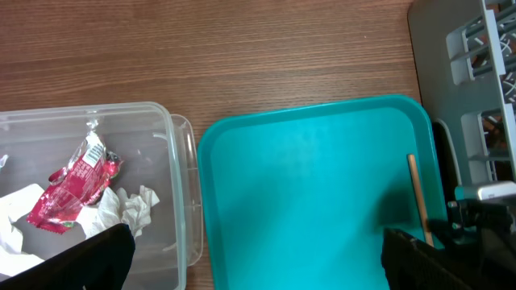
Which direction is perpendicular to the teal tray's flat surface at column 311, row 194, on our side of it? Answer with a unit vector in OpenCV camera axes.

(0.03, -0.06, -1.00)

